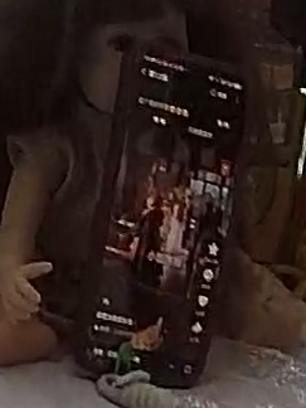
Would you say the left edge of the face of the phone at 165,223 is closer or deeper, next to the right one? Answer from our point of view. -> closer
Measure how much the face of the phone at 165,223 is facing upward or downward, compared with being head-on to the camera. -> 2° downward
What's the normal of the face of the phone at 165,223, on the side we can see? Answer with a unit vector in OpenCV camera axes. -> [0.41, 0.01, -0.91]
